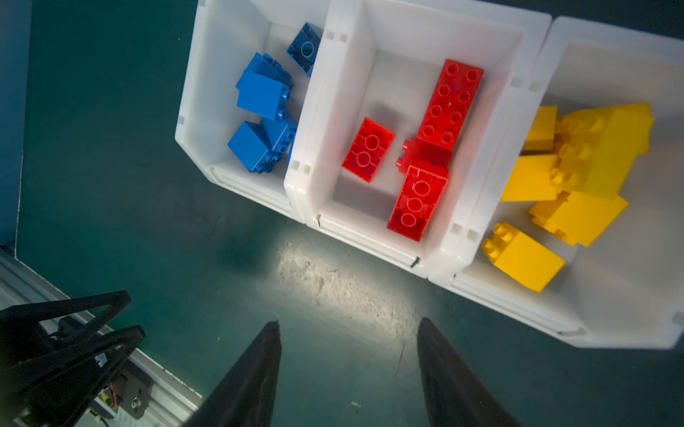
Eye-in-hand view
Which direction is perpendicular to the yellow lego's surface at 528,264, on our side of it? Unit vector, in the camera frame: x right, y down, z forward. [-0.26, 0.18, -0.95]
